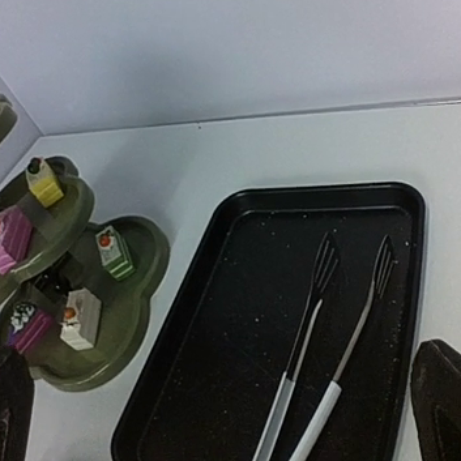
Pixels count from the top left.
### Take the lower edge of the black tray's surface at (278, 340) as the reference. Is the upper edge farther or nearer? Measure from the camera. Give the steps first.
Normal (right, down, forward): x=-0.39, y=-0.62, z=-0.68
Result: farther

